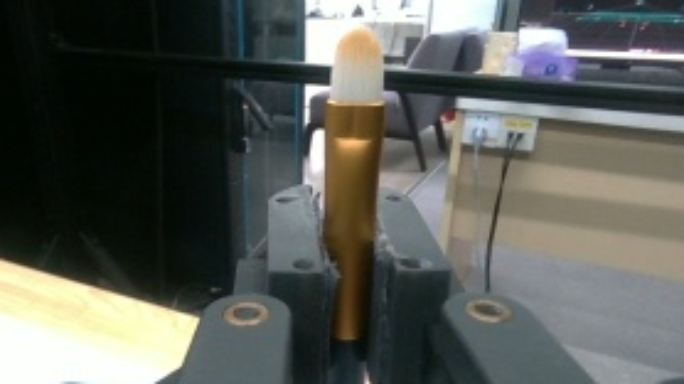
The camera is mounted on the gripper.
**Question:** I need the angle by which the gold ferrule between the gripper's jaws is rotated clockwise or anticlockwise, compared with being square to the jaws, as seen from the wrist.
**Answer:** Anticlockwise by 1 deg.

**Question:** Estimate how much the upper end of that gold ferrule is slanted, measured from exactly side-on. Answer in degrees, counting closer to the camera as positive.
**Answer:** 5

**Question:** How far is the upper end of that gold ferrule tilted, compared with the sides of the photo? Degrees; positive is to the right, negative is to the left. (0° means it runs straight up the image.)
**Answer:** 0

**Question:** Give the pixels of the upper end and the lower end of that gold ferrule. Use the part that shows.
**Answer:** column 353, row 102 and column 351, row 339

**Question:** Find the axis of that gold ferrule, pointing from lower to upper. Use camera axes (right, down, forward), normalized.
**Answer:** x=0.00, y=-1.00, z=-0.03

